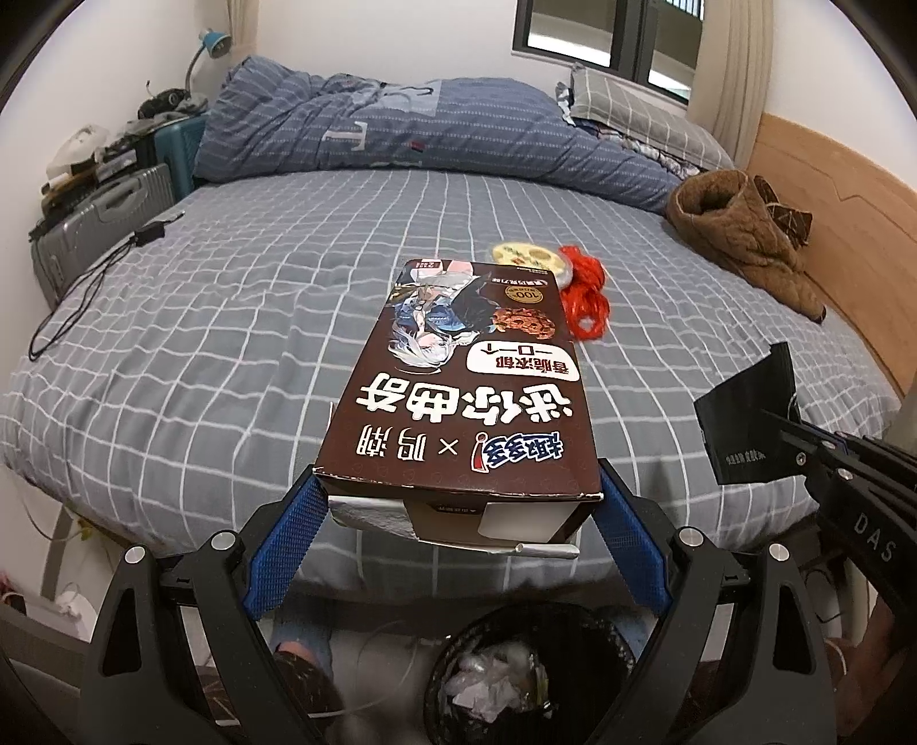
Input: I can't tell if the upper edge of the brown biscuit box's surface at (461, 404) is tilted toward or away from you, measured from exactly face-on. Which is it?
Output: away
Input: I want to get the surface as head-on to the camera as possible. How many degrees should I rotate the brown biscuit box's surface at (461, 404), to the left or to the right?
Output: turn it left by 2°
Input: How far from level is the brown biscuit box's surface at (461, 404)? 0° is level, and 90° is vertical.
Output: 5°
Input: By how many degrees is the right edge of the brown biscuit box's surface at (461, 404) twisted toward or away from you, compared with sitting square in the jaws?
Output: 0°
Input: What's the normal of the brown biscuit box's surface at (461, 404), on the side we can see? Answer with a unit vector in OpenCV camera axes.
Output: (0.02, -0.73, -0.68)
